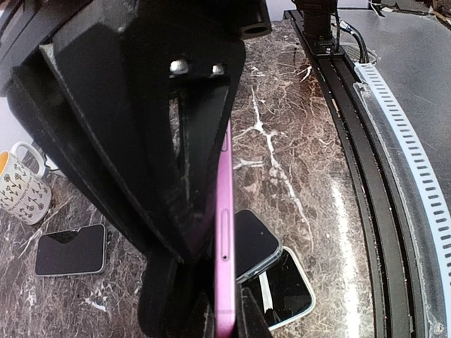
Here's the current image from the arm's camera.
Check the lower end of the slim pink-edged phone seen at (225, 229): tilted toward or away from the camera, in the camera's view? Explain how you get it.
Ends: lower (224, 337); upper (225, 121)
Axis, upper to lower (right, down, forward): x=0.00, y=0.86, z=-0.50
Result: Toward.
